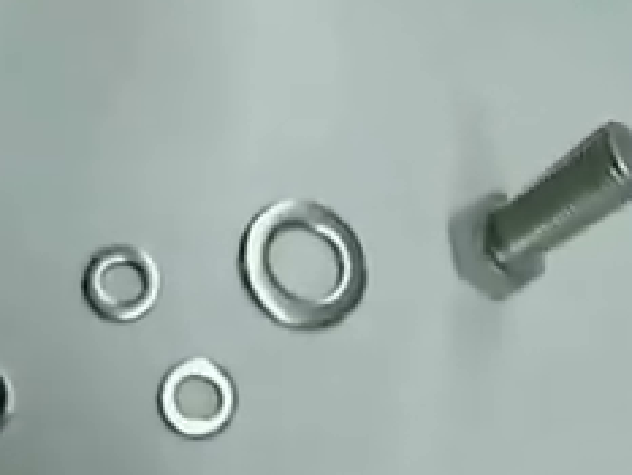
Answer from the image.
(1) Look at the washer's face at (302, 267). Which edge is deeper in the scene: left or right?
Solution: the right edge
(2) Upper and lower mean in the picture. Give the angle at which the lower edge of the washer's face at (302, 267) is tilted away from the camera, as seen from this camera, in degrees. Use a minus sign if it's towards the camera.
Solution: -23
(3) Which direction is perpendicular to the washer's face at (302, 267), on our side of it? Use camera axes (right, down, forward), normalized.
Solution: (0.37, -0.41, -0.84)
